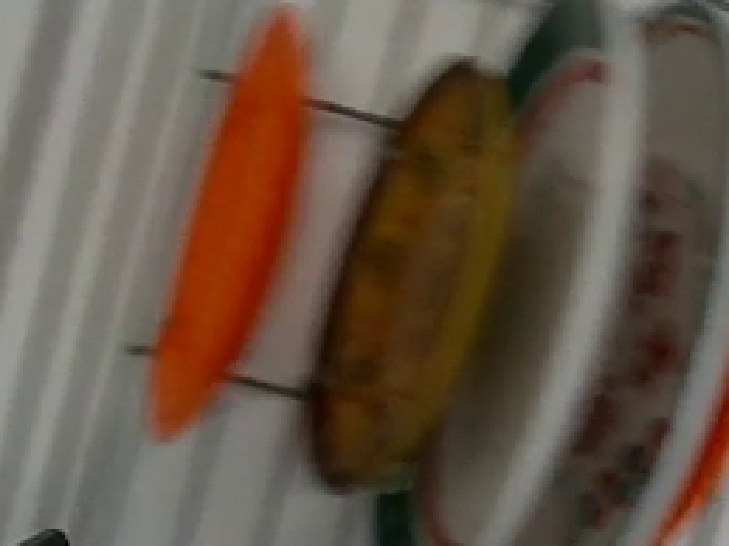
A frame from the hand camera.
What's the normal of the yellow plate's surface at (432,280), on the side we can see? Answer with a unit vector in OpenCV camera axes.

[-0.92, -0.29, -0.28]

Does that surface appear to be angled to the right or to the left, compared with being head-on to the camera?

left

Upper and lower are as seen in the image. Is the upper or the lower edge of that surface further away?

upper

